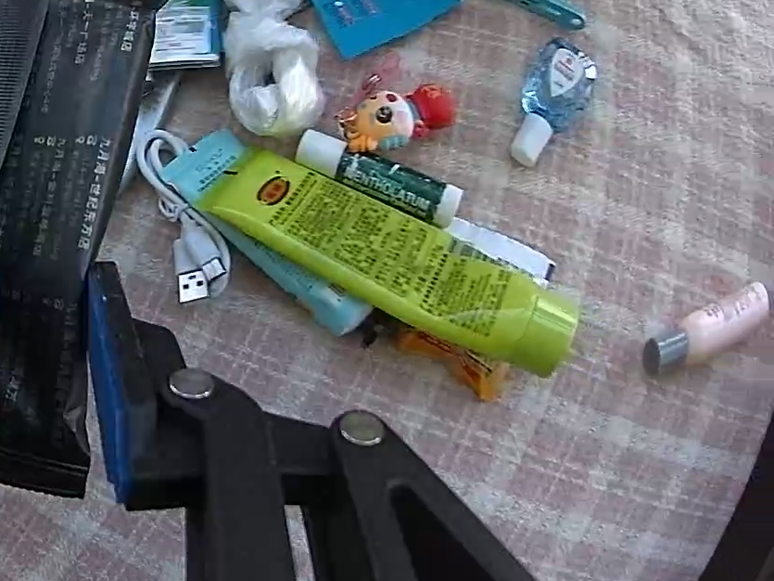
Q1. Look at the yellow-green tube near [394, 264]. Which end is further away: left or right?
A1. the left end

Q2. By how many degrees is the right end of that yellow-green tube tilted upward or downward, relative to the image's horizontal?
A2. 31° downward

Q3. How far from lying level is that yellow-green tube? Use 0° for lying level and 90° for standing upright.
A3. 7°

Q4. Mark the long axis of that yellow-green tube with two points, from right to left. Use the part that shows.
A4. [560, 366] and [219, 163]

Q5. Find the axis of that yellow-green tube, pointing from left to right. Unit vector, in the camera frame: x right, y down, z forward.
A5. (0.85, 0.51, -0.12)

